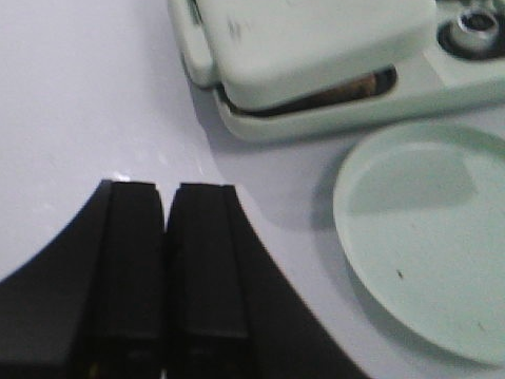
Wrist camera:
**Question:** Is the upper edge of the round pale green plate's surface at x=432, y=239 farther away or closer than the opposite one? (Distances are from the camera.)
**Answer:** farther away

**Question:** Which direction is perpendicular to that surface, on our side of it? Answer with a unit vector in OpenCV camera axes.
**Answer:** x=0.03, y=-0.48, z=-0.88

